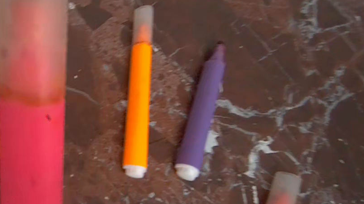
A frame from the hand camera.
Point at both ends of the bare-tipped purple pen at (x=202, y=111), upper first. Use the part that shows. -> (x=220, y=42) and (x=183, y=178)
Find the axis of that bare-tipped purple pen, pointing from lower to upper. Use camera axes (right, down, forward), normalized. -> x=0.25, y=-0.80, z=0.54
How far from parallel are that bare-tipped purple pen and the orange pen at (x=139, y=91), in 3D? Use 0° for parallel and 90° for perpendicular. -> 16 degrees
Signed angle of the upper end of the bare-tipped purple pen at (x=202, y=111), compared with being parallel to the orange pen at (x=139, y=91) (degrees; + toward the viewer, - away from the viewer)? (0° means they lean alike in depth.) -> -9
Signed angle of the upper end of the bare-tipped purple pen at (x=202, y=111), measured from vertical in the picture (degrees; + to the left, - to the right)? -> -15
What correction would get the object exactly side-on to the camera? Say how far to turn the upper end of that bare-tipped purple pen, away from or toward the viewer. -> turn it toward the viewer by 34 degrees
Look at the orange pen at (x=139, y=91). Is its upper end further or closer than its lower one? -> further
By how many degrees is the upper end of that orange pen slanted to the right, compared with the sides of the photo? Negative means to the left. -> 4
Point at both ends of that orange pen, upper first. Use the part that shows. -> (x=145, y=5) and (x=132, y=177)
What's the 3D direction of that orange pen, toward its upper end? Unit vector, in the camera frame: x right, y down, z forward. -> x=0.02, y=-0.91, z=0.41
